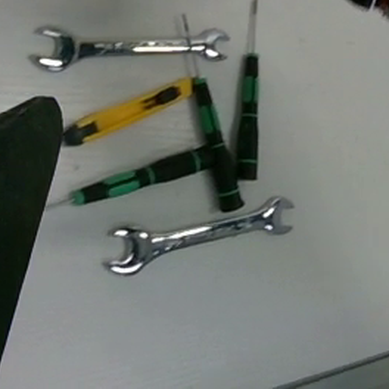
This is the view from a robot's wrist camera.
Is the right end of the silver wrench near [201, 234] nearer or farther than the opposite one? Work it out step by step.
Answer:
Ends: right [294, 211]; left [103, 257]
Axis, left to right (right, down, forward): [0.85, -0.15, 0.51]
Result: farther
